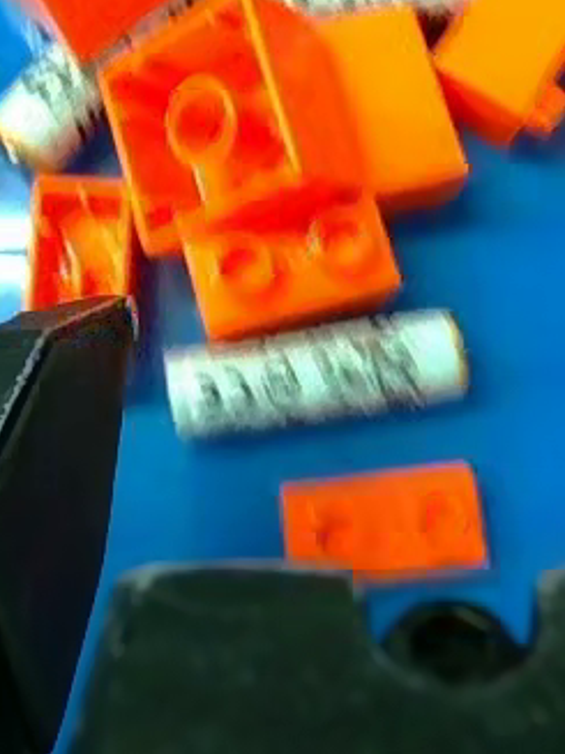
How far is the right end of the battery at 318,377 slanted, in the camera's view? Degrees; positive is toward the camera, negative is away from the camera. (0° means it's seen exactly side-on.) -8
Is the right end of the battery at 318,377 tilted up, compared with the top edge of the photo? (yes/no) yes
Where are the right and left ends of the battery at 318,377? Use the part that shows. 464,351 and 169,403
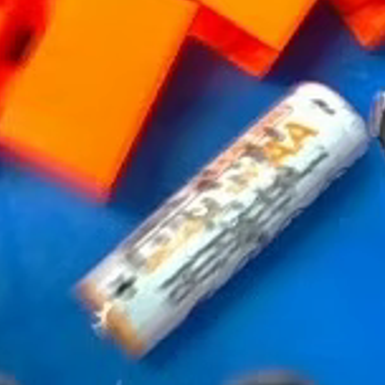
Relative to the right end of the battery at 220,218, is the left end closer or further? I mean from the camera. closer
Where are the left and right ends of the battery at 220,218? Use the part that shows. 97,331 and 346,102
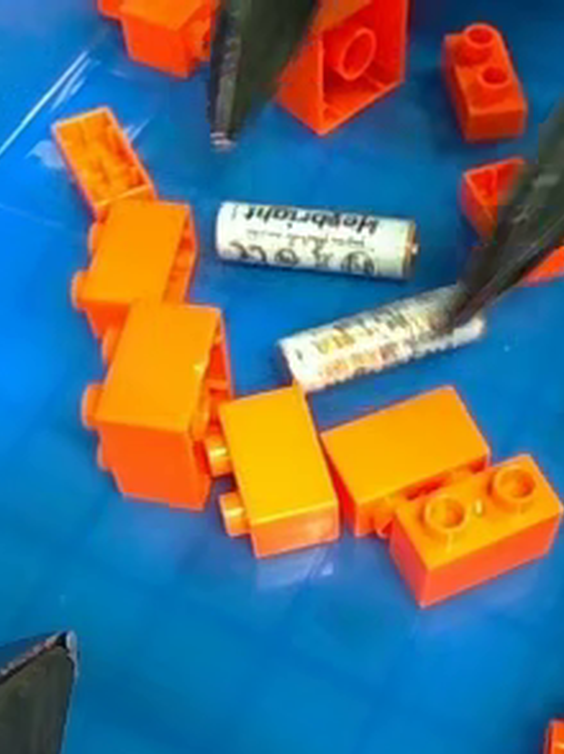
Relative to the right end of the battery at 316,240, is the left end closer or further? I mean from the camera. further
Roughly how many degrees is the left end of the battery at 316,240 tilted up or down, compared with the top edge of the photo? 6 deg up
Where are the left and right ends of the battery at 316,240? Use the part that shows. 215,230 and 416,250
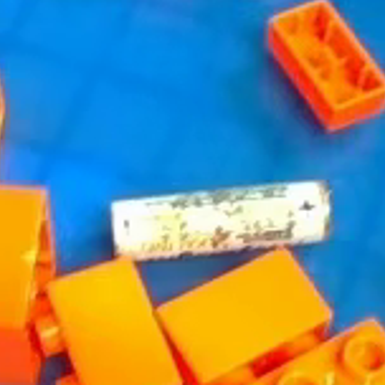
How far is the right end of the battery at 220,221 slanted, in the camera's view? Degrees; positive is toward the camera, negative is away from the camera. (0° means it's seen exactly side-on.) -4
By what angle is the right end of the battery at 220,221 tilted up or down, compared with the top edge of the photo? 7 deg up
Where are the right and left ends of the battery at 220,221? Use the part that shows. 329,209 and 114,234
